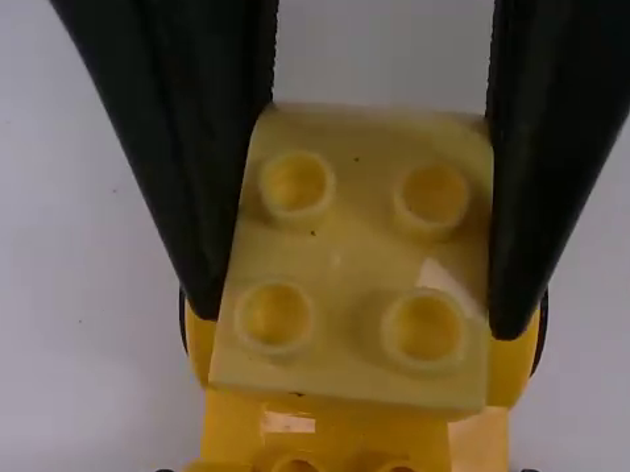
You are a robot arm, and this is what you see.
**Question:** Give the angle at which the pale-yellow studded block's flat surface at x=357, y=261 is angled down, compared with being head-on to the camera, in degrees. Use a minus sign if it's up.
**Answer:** -11

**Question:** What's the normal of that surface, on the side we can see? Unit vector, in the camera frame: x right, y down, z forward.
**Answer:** (-0.11, -0.25, -0.96)

